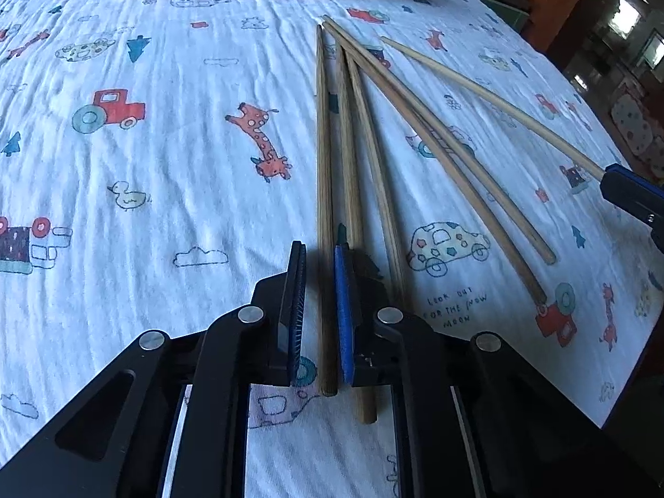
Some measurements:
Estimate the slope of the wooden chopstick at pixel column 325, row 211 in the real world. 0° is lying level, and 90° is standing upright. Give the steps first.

Ends: upper column 320, row 24; lower column 329, row 396
Axis, lower to upper (right, down, forward): [-0.03, -0.93, 0.37]
Up: [0.24, -0.38, -0.89]
Result: 1 deg

